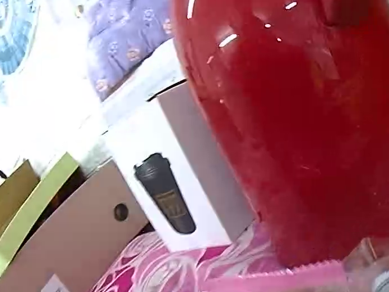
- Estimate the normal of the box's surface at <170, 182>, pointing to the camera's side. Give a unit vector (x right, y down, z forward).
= [-0.61, 0.40, -0.68]
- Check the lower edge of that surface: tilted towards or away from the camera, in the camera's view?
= away
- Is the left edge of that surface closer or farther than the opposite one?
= farther
